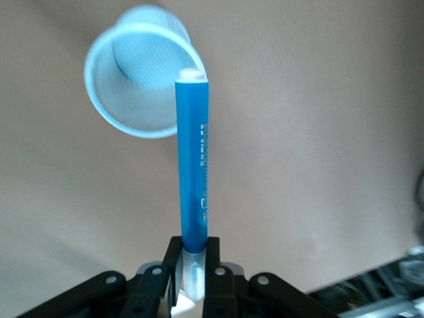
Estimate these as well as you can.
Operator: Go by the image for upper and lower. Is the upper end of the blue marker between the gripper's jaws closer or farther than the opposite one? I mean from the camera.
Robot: closer
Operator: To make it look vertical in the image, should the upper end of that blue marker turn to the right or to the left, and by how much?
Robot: turn it right by 1°
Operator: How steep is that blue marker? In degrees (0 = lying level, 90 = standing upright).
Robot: 18°
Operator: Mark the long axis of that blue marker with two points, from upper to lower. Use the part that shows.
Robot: <191, 68> and <195, 300>
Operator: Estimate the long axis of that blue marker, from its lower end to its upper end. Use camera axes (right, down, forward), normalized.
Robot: [0.01, -0.94, -0.35]
